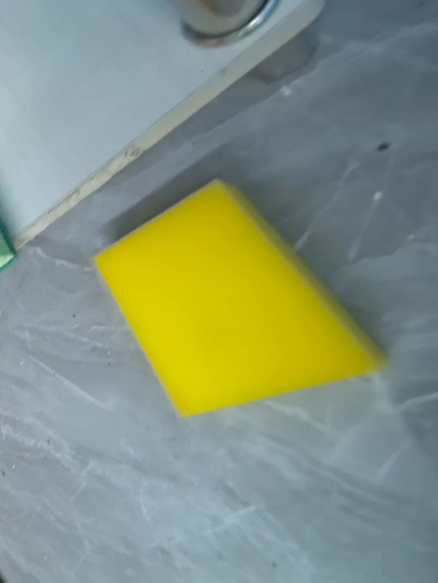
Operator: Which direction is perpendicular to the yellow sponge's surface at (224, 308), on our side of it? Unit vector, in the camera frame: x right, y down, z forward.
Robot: x=-0.30, y=0.03, z=-0.95
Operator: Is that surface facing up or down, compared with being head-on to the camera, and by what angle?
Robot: Down by 3 degrees
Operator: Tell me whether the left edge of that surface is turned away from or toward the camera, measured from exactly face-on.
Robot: Away
